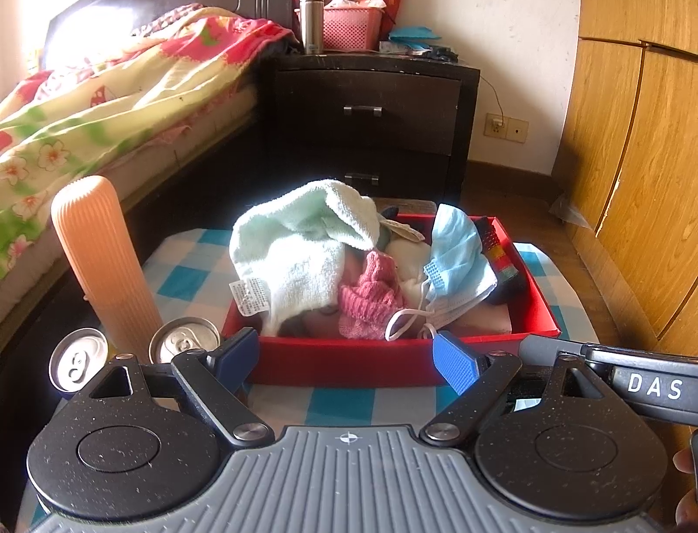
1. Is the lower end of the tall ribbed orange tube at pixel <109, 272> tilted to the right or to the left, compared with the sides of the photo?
Right.
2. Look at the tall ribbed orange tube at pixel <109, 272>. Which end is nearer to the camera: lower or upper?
Upper.
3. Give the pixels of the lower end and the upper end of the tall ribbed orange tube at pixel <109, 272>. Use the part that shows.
<152, 360> and <78, 180>
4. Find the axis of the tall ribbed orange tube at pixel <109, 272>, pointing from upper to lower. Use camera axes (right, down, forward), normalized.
x=-0.06, y=0.79, z=0.60
